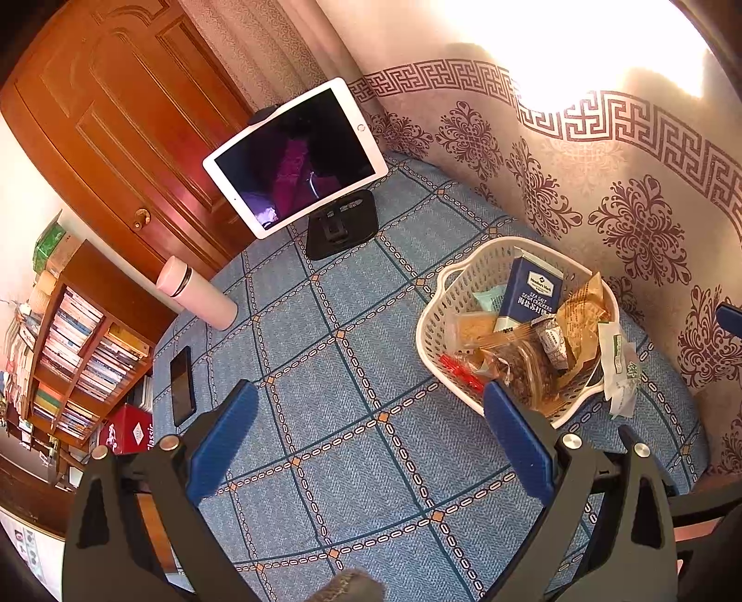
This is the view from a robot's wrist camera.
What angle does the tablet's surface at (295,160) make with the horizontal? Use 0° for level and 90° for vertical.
80 degrees.
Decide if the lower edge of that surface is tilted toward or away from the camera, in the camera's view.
Away from the camera.
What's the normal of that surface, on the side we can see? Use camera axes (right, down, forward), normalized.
x=0.13, y=0.67, z=-0.73
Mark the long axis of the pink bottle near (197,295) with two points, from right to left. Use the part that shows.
(233,322) and (162,267)
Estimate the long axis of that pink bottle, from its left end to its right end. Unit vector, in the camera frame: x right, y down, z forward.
x=0.35, y=0.51, z=0.78
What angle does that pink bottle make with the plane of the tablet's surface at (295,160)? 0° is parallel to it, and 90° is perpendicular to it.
11 degrees.
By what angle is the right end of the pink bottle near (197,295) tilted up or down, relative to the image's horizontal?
37 degrees down.
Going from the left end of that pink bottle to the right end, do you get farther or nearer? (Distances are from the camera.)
Farther.
